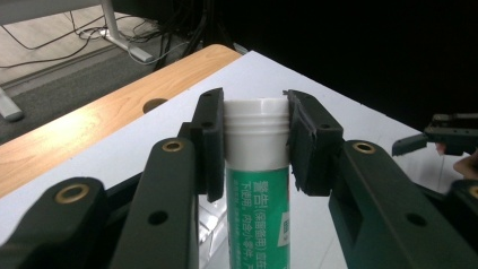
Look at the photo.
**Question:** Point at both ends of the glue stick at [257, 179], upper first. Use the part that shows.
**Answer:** [254, 99] and [261, 268]

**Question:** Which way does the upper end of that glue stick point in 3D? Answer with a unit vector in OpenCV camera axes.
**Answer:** [-0.05, -1.00, -0.08]

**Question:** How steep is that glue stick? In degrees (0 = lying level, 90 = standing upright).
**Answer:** 46°.

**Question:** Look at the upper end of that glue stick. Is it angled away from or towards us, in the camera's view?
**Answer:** Towards.

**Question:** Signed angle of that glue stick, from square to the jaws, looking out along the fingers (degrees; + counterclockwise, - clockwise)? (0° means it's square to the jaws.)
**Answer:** 3

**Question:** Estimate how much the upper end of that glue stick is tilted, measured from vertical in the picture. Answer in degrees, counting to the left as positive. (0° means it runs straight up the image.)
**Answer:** 2

